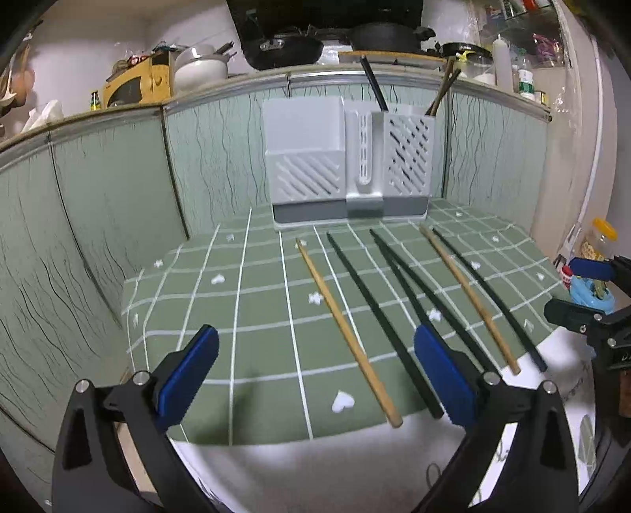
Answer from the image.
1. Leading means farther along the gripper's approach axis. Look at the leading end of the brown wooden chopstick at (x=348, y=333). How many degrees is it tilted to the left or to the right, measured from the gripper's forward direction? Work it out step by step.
Ends: upper (x=296, y=239); lower (x=399, y=426)
Axis, lower to upper (right, down, forward): x=-0.31, y=-0.52, z=0.80
Fingers: x=-0.01, y=-0.24, z=0.97
Result: Left by 19 degrees
